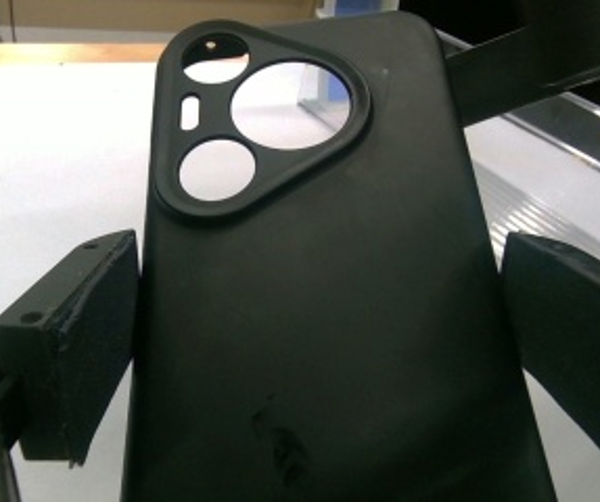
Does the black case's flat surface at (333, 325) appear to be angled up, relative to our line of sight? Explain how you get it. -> Normal (right, down, forward): [0.00, -0.33, -0.94]
Result: Yep
